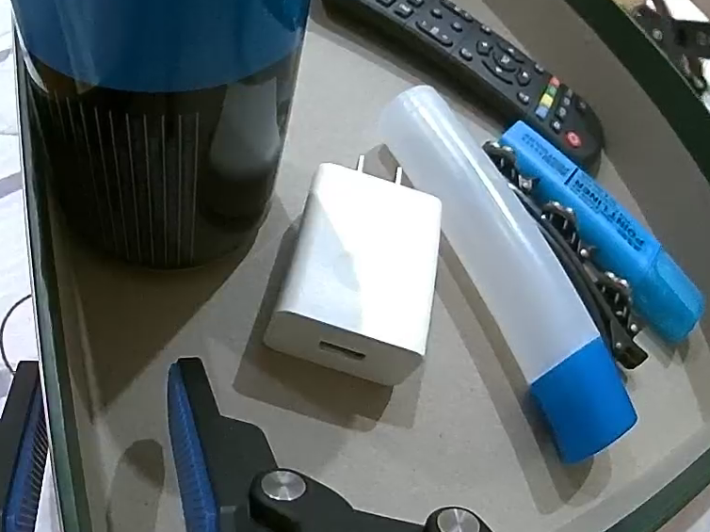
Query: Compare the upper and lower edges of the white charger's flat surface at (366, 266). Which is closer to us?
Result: the lower edge
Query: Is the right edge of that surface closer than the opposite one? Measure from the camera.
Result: no
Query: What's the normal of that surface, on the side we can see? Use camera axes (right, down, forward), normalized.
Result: x=0.26, y=-0.52, z=-0.81
